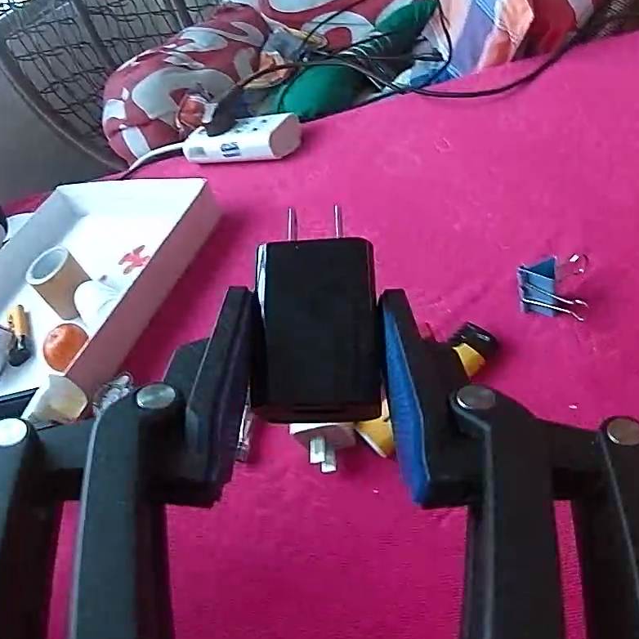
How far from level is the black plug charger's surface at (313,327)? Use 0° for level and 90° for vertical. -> 28 degrees
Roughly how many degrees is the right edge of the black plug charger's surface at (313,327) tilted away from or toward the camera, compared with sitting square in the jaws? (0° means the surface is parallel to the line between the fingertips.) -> toward by 5 degrees
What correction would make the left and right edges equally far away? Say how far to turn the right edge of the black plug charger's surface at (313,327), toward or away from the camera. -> turn it away from the camera by 5 degrees
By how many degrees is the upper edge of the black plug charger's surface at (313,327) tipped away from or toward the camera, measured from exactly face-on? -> away by 18 degrees
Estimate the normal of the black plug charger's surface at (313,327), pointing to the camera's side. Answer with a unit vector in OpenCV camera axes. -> x=-0.08, y=-0.33, z=-0.94
